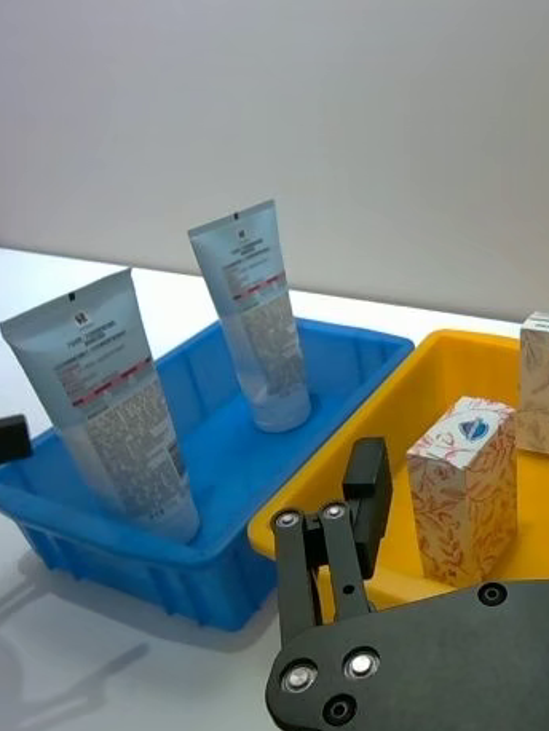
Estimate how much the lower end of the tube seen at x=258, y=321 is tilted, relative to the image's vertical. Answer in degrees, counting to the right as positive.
15

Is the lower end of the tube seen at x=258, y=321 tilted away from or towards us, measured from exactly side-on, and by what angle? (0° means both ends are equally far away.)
away by 19 degrees

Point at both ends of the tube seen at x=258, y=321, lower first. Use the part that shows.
x=287, y=429 and x=227, y=207

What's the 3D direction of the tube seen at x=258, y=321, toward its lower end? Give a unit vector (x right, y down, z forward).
(0.22, 0.89, 0.39)

